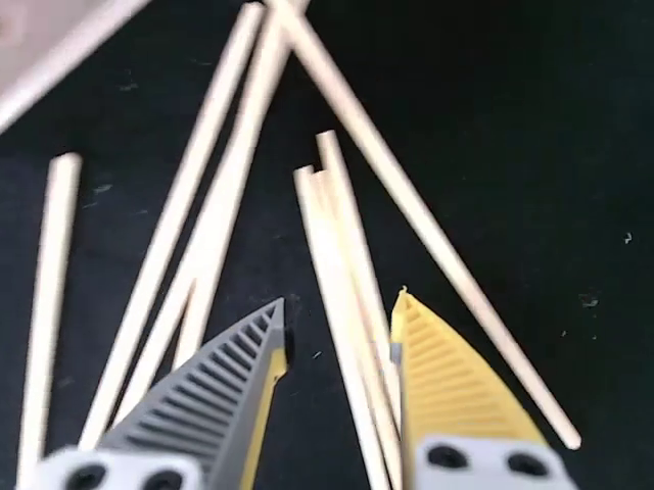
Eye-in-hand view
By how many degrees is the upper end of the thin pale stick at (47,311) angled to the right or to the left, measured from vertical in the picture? 6° to the right
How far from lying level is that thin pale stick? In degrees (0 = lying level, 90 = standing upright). 0°
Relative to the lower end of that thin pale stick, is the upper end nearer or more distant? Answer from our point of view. Nearer
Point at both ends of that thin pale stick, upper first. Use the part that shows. (66,153) and (28,486)
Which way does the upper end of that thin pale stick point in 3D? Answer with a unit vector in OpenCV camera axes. [0.23, -0.95, -0.20]
